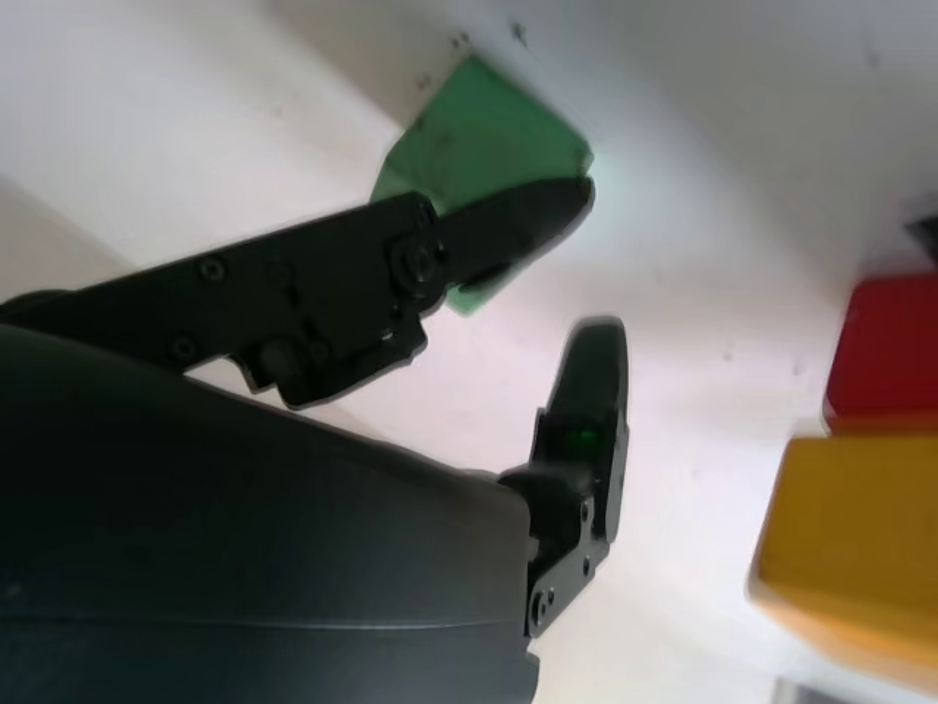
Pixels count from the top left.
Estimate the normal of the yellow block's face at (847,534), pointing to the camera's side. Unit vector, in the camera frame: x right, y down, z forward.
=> [-0.73, -0.57, -0.37]
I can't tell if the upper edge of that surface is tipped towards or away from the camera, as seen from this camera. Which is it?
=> Away.
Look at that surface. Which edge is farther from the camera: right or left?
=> Left.
